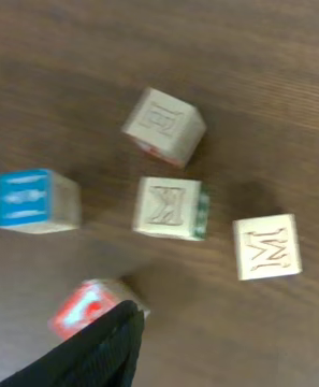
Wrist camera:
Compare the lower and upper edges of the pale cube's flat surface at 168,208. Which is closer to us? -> Lower.
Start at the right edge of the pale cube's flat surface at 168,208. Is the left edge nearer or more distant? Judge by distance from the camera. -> More distant.
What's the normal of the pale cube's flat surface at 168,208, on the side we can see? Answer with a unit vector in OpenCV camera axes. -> [-0.30, -0.21, -0.93]
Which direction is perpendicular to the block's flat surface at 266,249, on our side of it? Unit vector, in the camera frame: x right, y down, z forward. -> [-0.30, -0.20, -0.93]
